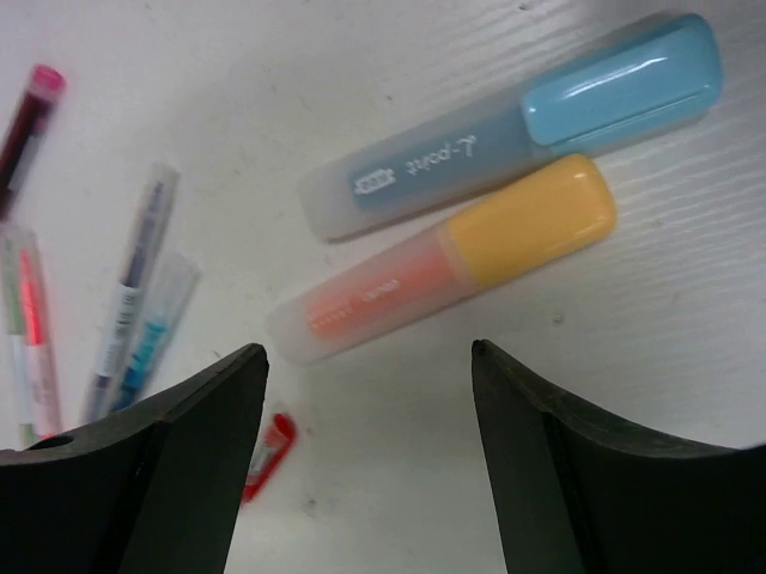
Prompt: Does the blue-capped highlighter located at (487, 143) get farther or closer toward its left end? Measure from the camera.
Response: Farther.

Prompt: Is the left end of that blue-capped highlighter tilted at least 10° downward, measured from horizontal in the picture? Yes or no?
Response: Yes.

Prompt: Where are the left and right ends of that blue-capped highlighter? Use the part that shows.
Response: (305, 212) and (719, 56)

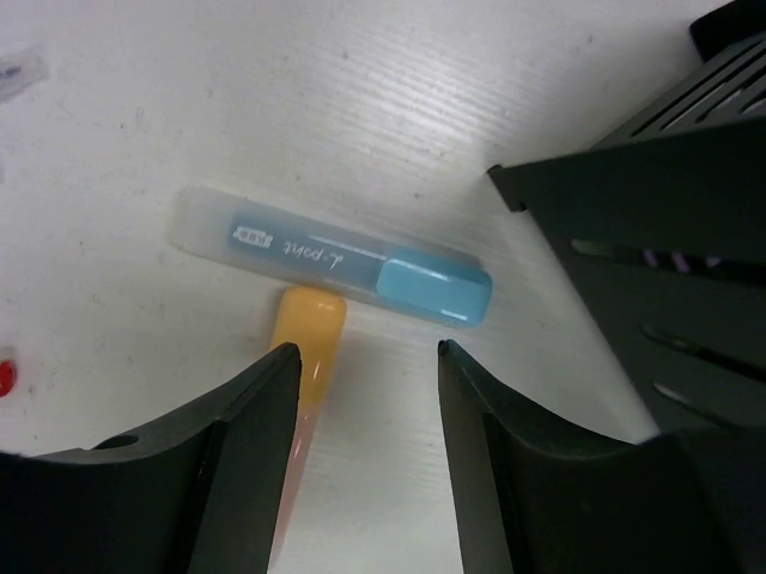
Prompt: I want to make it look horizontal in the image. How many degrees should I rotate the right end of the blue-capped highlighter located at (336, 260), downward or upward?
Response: Turn it 16° upward.

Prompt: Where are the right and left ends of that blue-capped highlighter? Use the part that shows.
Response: (488, 304) and (173, 213)

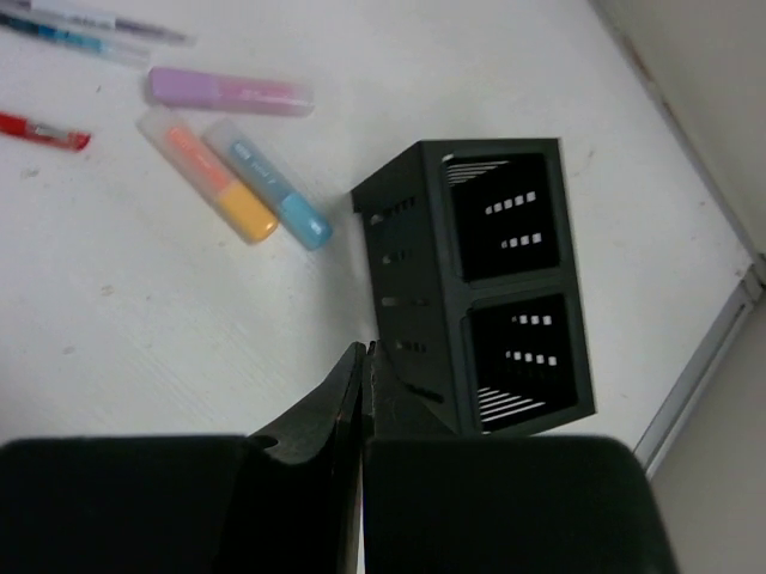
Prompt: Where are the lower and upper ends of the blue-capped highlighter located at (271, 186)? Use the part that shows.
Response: (324, 242) and (212, 125)

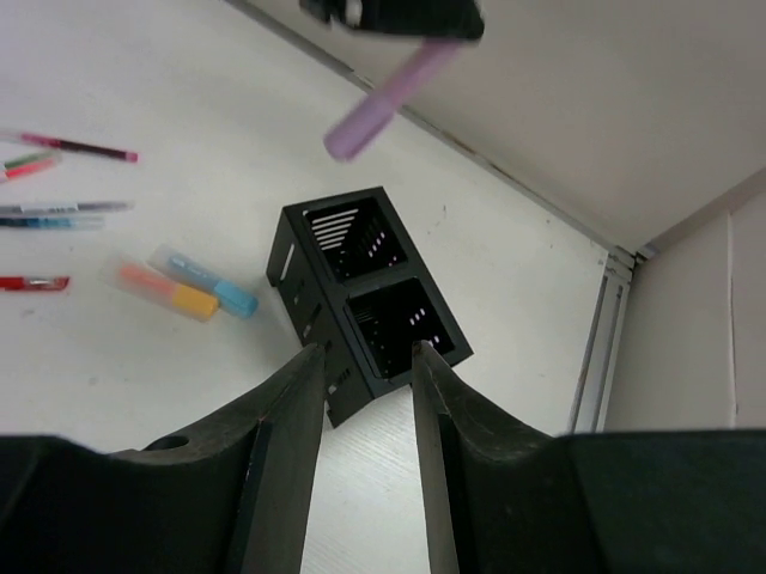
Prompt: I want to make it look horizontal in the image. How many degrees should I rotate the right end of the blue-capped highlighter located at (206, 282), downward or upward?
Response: Turn it 31° upward.

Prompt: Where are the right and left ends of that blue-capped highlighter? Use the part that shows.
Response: (255, 311) and (155, 251)

